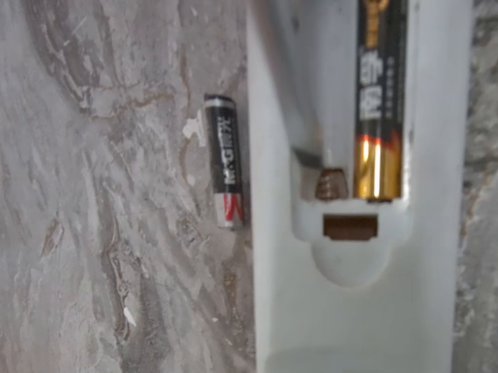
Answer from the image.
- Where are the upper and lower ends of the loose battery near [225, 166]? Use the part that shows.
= [218, 94] and [232, 229]
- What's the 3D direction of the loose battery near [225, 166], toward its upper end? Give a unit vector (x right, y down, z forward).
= [-0.05, -0.99, 0.10]
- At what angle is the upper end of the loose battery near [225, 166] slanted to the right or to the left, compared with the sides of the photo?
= Left by 6°
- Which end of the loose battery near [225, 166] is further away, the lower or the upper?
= Upper
